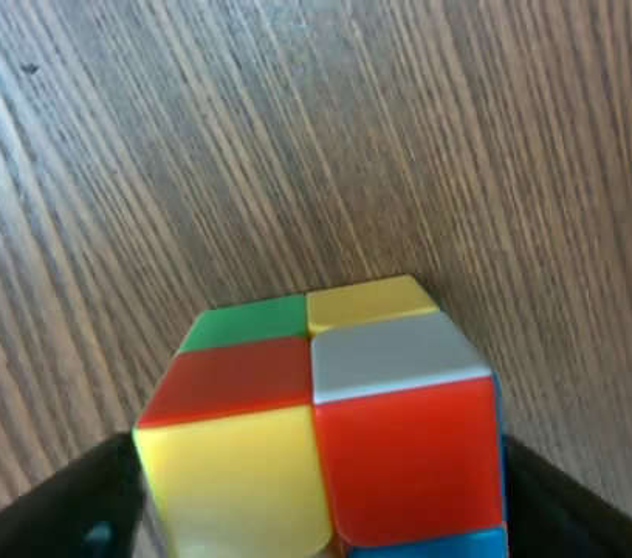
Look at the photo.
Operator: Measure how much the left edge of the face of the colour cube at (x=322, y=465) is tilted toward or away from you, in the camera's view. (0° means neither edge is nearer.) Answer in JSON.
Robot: {"direction": "toward", "degrees": 1}
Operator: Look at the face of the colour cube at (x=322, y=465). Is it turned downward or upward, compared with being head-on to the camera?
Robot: down
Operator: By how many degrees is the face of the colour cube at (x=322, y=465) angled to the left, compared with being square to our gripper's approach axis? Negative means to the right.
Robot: 0
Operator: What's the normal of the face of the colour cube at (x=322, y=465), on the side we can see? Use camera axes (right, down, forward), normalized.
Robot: x=0.00, y=0.24, z=-0.97
